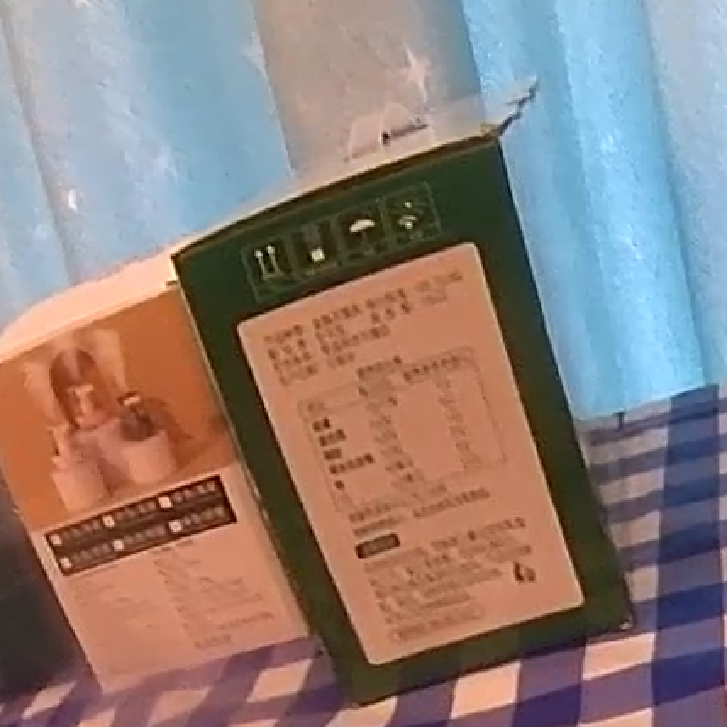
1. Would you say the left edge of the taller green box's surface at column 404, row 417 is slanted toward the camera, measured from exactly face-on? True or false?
false
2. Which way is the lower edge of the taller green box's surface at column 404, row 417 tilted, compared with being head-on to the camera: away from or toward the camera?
away
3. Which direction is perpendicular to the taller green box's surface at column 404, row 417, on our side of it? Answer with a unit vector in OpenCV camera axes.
(-0.17, 0.29, -0.94)
